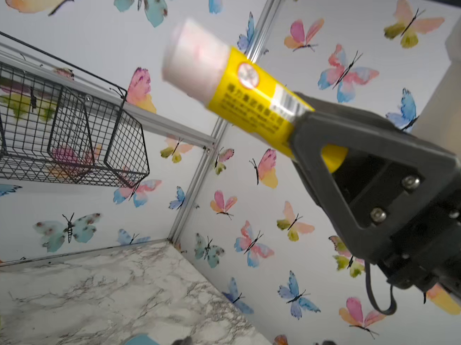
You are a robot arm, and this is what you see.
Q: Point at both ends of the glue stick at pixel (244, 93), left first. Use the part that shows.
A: (169, 38) and (306, 140)
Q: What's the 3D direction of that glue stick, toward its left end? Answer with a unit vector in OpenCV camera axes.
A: (-0.86, -0.46, -0.22)
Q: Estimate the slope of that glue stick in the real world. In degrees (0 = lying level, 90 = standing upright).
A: 4 degrees
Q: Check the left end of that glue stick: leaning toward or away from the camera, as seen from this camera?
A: toward
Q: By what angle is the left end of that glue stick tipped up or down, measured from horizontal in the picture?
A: up by 37 degrees
